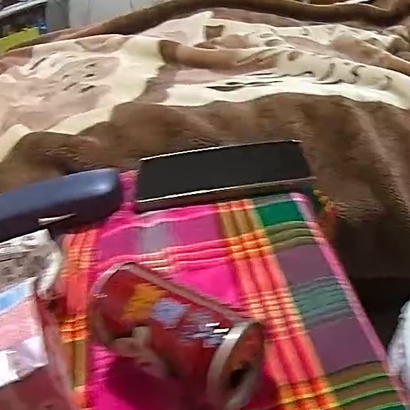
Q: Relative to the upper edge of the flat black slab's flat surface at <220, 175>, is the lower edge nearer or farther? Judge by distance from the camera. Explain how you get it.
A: Normal (right, down, forward): (-0.10, -0.80, -0.59)
Result: Nearer
